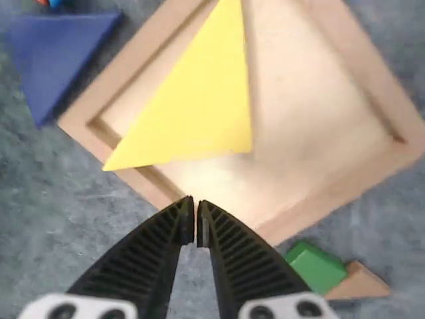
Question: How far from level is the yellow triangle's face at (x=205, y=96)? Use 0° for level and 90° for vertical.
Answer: 10°

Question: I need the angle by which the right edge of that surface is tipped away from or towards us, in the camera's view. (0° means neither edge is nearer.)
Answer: 5° away

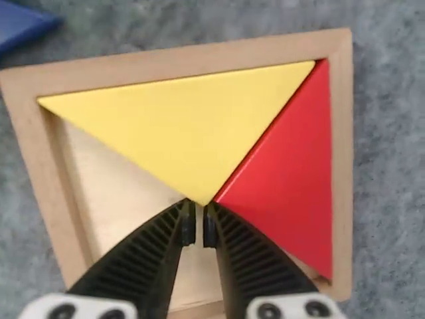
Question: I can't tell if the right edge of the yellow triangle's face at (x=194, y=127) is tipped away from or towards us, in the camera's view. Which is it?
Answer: away

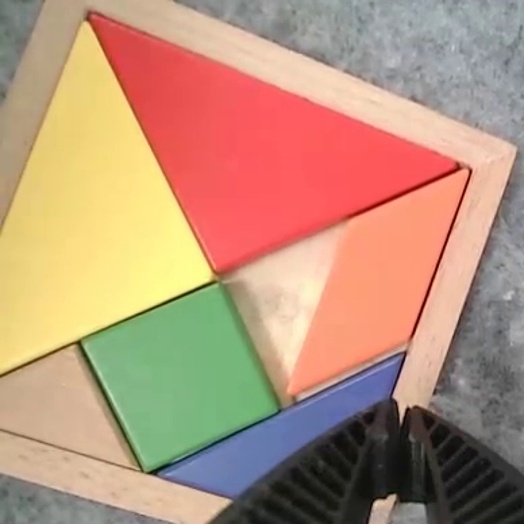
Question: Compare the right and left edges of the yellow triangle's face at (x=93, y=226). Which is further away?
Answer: left

